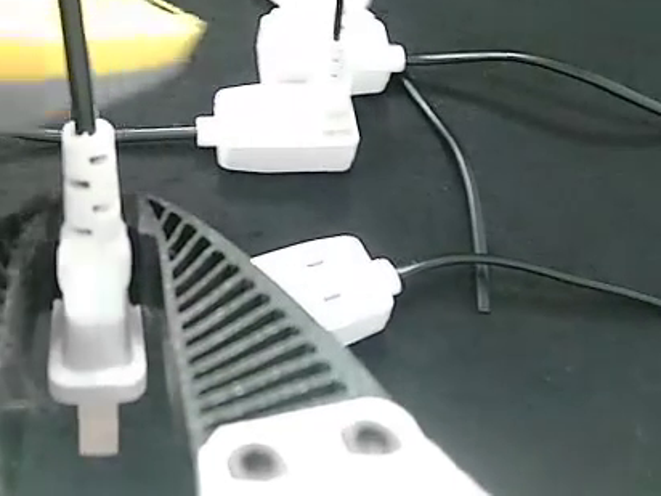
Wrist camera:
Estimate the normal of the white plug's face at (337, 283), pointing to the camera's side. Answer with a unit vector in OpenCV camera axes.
x=0.19, y=-0.51, z=-0.84
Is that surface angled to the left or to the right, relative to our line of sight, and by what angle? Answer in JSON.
{"direction": "right", "degrees": 13}
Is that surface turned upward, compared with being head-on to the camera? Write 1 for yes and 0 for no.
1
